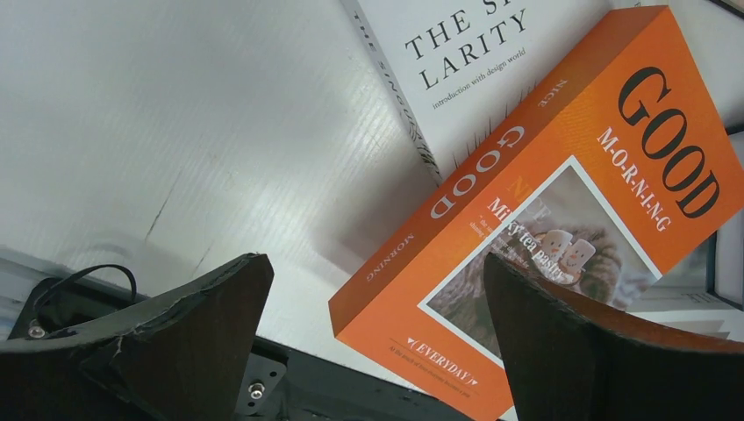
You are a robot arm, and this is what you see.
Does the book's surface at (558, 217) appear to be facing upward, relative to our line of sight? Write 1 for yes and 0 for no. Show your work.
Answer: Normal (right, down, forward): [0.20, 0.37, -0.91]
Result: 0
